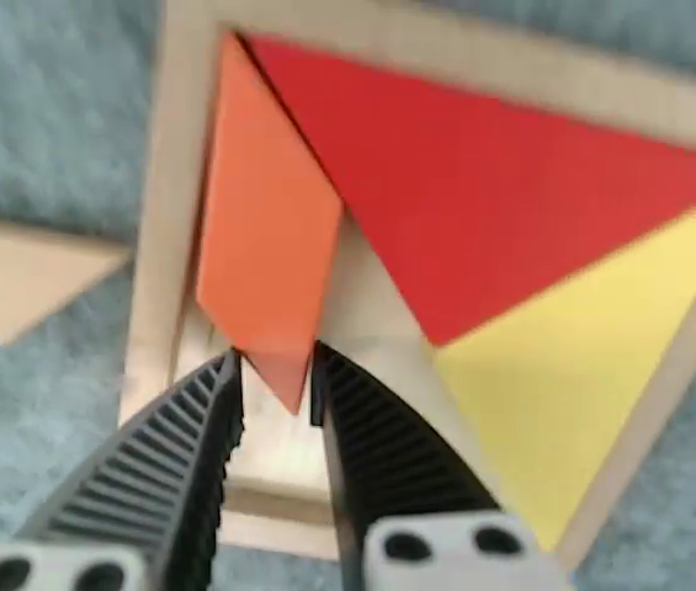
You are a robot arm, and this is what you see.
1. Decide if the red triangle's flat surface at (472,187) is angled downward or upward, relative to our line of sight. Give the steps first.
Normal (right, down, forward): [0.07, 0.38, -0.92]
Result: down
